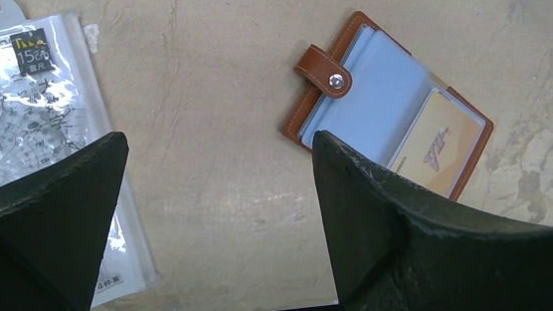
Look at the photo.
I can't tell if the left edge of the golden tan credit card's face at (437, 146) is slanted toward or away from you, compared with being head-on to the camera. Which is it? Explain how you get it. Normal (right, down, forward): (0.35, 0.21, -0.91)
Result: toward
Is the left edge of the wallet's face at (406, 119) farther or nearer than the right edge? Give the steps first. Normal (right, down, forward): (0.37, 0.22, -0.90)
Result: nearer
